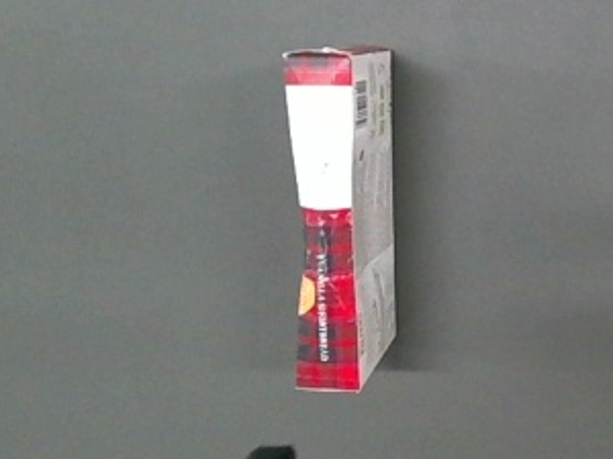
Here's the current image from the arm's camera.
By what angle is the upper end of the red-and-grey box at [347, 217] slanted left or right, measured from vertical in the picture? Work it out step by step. Ends: upper [345, 45]; lower [349, 391]
Result: left by 1°
